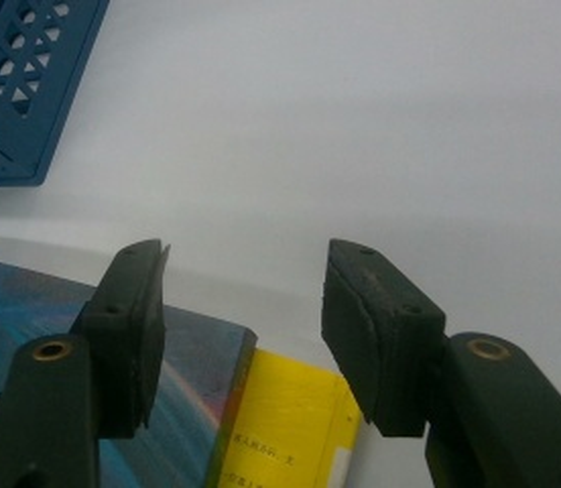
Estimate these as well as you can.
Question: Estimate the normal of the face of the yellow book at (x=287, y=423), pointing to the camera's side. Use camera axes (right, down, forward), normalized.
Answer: (-0.13, -0.38, -0.92)

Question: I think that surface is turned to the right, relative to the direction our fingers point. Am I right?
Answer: no

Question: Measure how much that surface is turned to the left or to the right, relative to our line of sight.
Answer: left by 7 deg

